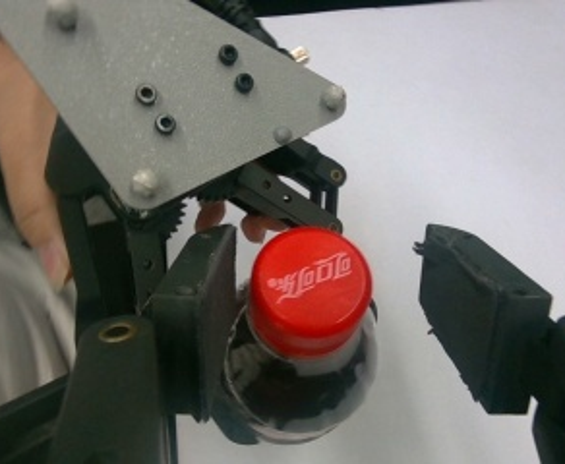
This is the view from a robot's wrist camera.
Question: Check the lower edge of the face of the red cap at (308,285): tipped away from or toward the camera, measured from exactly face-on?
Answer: Toward.

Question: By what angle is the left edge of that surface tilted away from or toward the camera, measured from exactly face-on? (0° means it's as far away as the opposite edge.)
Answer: 5 deg toward.

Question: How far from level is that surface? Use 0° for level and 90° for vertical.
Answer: 6 deg.

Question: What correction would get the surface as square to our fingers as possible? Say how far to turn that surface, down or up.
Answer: Turn it 40 deg down.

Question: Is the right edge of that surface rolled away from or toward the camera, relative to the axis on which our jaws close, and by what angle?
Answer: 3 deg away.

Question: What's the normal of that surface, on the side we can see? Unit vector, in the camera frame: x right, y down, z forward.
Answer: x=0.03, y=-0.38, z=-0.92

